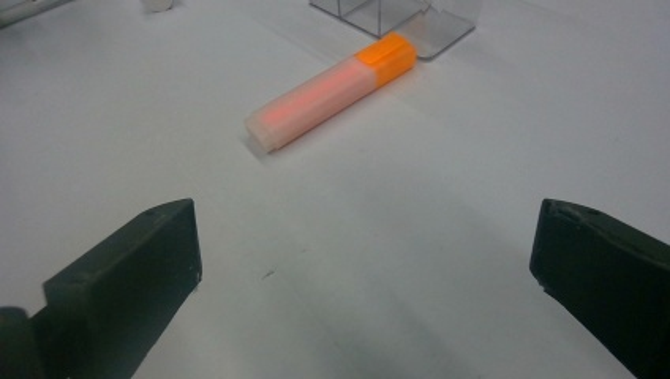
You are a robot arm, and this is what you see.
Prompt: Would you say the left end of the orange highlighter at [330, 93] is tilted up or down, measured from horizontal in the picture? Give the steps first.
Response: Ends: left [254, 140]; right [411, 43]
Result: down

